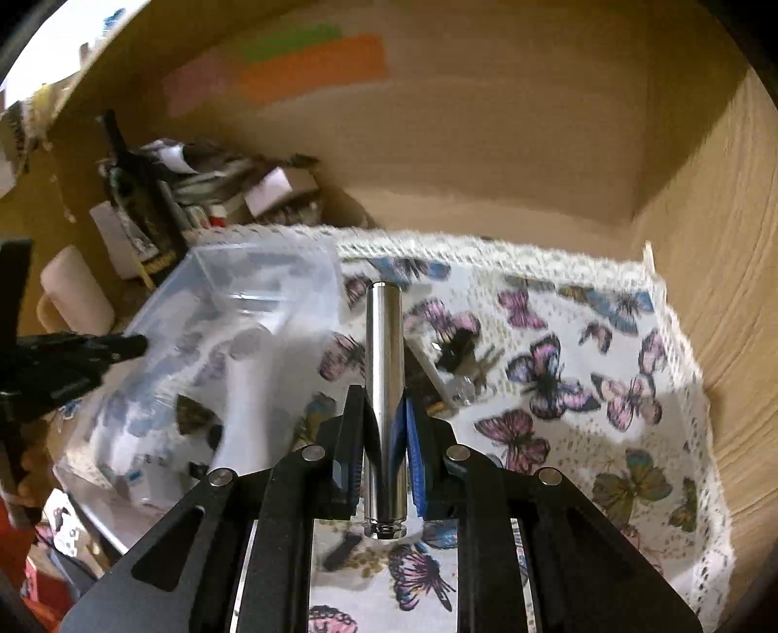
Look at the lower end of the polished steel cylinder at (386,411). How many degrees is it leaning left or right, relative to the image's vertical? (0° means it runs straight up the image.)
0°
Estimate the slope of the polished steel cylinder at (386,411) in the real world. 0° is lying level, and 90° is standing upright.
22°
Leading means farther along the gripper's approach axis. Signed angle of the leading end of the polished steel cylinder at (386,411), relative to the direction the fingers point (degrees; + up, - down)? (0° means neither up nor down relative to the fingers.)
53
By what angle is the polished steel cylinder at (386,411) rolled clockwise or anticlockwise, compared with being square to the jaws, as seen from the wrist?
0°
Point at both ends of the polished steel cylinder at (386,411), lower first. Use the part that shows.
(387,538) and (385,281)
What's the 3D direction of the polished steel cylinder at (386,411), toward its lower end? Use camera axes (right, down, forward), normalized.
x=0.01, y=0.92, z=-0.39
